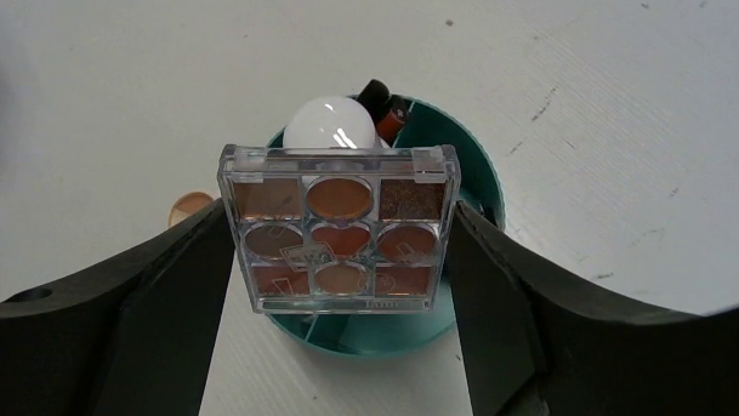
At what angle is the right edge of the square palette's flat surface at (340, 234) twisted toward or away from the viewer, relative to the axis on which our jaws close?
0 degrees
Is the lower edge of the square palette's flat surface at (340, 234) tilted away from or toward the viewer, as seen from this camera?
Away from the viewer
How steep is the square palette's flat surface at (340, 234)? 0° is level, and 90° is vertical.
61 degrees
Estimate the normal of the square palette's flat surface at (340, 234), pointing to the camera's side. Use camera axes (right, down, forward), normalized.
(0.01, 0.69, -0.73)
